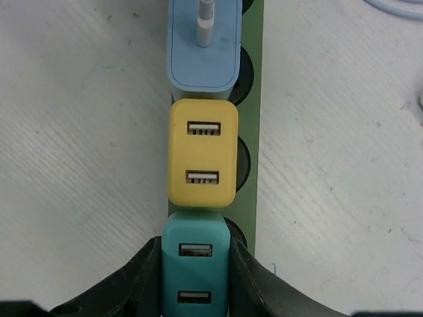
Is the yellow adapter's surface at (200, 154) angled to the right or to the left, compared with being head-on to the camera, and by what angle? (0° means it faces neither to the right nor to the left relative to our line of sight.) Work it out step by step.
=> Normal (right, down, forward): x=0.11, y=-0.09, z=-0.99
Result: 5 deg to the right
